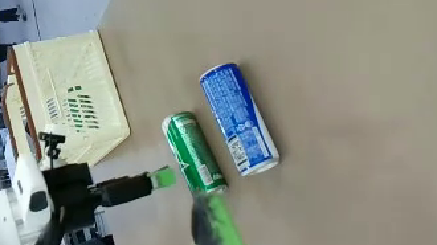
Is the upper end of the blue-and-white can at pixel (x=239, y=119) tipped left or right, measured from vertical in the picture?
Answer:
Left
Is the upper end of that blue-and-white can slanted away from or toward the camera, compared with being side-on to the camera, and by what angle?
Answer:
14° away from the camera
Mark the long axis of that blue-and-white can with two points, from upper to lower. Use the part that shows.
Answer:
(x=215, y=67) and (x=262, y=172)
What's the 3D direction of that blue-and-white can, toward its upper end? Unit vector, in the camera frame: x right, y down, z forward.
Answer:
(-0.40, -0.88, 0.25)
